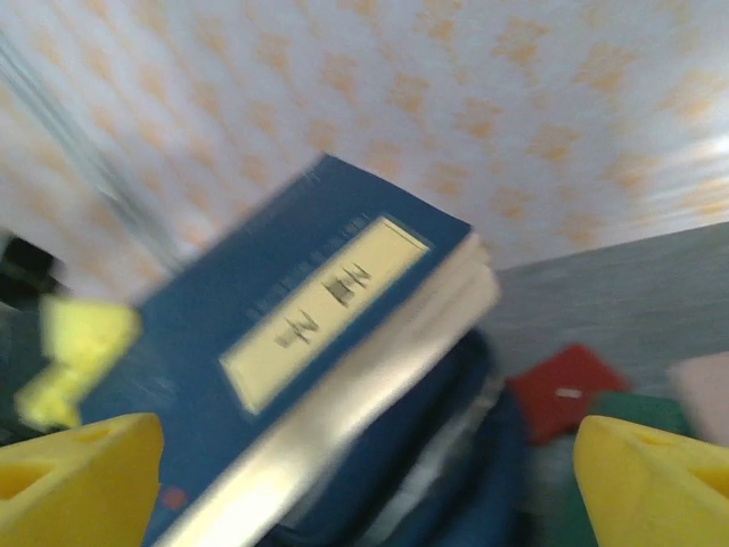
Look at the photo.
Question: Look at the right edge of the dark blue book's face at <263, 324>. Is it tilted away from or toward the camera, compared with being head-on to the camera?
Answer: toward

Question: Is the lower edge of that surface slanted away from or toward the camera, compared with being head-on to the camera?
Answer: toward

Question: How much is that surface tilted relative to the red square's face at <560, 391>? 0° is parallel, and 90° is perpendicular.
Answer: 20°

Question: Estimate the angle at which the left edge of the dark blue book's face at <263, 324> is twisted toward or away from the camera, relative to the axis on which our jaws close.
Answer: away by 24°

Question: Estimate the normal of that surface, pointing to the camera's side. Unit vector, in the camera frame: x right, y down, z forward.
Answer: x=-0.42, y=-0.55, z=-0.73

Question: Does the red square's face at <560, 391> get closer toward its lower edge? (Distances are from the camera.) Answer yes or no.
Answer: yes

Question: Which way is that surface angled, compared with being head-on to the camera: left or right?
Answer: left

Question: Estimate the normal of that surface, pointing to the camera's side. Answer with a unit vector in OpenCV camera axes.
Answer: x=-0.48, y=-0.75, z=-0.46

